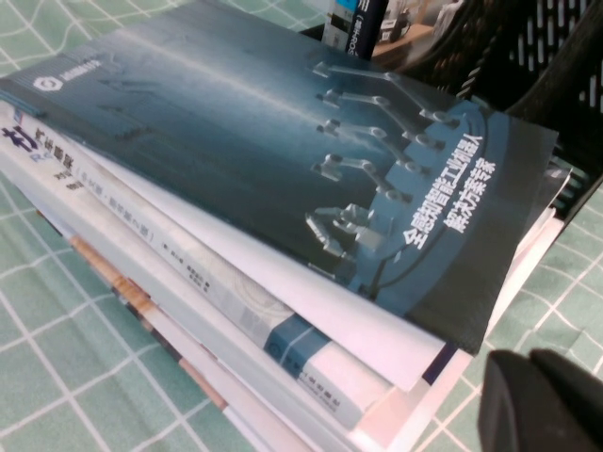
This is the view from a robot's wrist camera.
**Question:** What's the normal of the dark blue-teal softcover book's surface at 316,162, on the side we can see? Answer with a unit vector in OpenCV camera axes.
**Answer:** [0.19, -0.70, -0.69]

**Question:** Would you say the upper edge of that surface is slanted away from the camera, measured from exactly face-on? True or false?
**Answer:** true

